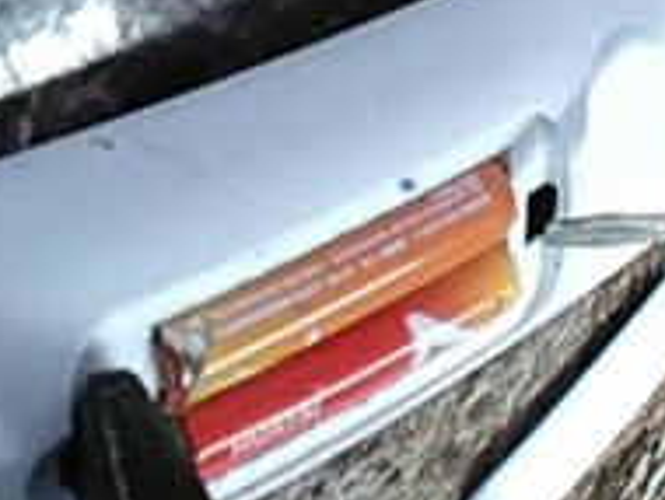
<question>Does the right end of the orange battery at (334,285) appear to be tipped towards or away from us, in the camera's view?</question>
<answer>away from us</answer>
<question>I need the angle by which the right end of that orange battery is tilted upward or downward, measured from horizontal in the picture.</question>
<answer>upward by 28 deg</answer>
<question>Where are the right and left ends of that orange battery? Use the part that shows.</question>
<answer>(512,185) and (150,375)</answer>
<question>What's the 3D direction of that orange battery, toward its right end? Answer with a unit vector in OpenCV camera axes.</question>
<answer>x=0.75, y=-0.37, z=0.55</answer>
